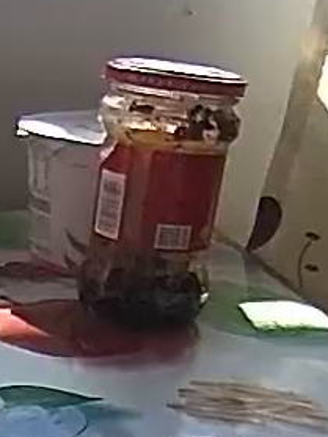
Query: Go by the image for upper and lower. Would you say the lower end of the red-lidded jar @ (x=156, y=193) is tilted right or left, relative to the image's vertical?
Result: left
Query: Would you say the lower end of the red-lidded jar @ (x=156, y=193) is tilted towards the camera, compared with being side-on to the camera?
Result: no
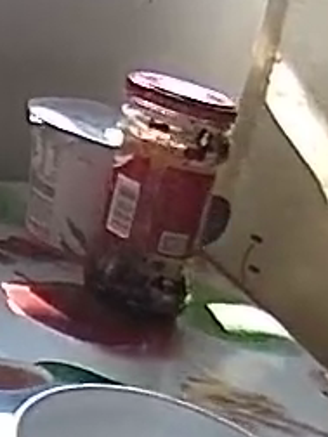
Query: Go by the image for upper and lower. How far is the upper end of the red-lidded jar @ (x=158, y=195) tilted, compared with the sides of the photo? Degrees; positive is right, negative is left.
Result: 14
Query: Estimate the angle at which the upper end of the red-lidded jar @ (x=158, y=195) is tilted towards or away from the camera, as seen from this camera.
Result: towards the camera by 15 degrees
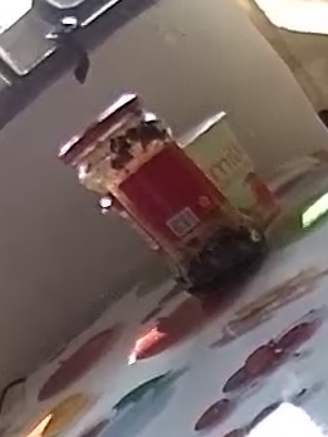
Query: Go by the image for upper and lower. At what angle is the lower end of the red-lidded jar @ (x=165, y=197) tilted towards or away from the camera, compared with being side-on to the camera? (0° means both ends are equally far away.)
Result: away from the camera by 6 degrees
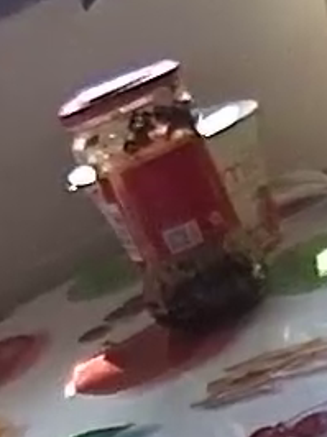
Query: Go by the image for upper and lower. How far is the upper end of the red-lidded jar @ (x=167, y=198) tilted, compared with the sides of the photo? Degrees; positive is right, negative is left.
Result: -25
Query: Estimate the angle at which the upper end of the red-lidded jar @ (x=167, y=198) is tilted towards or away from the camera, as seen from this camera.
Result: towards the camera by 12 degrees
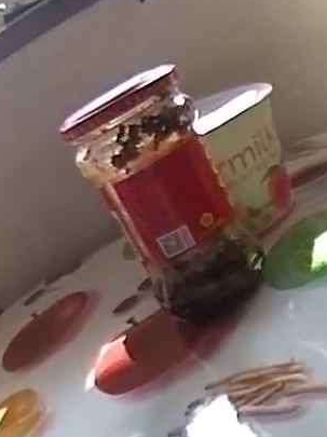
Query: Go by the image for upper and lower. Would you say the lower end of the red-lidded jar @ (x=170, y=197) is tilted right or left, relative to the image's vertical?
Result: right
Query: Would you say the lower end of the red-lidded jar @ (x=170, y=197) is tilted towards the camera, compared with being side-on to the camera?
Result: no
